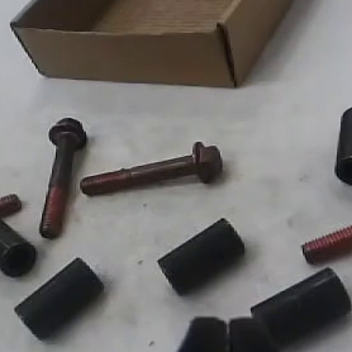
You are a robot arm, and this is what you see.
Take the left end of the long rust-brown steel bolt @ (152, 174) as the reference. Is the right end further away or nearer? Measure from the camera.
nearer
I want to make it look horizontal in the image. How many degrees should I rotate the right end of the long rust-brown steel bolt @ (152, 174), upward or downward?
turn it downward by 12°
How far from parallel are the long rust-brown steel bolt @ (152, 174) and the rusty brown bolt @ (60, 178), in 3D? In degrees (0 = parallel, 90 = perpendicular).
84°
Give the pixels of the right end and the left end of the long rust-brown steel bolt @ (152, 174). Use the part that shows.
(221, 159) and (81, 189)
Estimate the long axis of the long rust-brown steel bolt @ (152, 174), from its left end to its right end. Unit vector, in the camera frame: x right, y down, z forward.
(0.90, -0.19, -0.39)
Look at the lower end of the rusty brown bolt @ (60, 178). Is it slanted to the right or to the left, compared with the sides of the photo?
to the left
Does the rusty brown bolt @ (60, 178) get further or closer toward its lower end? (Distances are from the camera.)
closer
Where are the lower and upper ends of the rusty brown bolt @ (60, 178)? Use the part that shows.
(49, 238) and (71, 118)
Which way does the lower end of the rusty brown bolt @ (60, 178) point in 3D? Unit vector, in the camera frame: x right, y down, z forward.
(-0.02, 0.74, -0.68)
